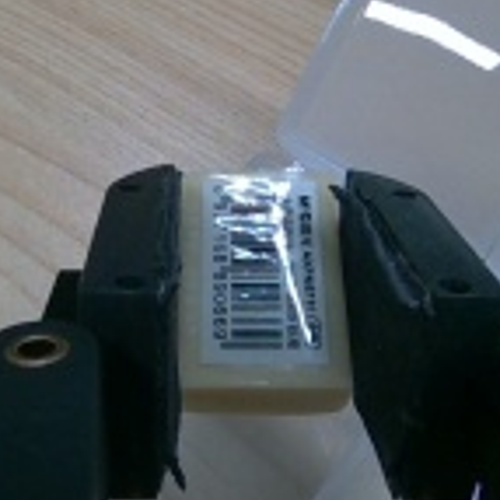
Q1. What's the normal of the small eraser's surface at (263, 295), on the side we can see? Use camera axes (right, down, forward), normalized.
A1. [0.07, -0.44, -0.90]

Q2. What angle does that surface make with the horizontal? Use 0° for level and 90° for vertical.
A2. 5 deg

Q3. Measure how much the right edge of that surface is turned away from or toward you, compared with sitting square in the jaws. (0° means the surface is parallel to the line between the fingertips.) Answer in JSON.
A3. {"direction": "none", "degrees": 0}

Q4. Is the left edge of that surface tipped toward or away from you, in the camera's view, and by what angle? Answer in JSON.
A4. {"direction": "toward", "degrees": 6}

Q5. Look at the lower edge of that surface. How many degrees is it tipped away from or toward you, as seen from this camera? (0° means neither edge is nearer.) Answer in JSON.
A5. {"direction": "toward", "degrees": 23}

